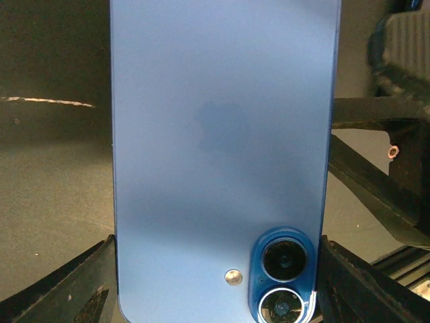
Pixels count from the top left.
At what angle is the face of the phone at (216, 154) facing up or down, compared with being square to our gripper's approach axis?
18 deg up
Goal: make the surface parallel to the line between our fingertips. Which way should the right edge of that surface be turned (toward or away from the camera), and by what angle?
turn it 1 deg toward the camera
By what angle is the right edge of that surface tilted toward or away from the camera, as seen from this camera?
0 deg
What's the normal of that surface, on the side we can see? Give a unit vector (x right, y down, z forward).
[0.00, 0.13, -0.99]
